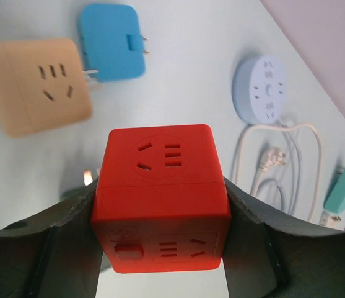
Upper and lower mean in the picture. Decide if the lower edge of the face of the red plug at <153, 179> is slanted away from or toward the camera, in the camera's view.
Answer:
Toward.
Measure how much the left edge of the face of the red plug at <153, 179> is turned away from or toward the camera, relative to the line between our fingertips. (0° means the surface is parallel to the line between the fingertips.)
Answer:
Away by 2°.
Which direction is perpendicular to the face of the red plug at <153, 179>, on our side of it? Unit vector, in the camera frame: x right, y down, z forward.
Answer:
(-0.03, -0.68, -0.73)
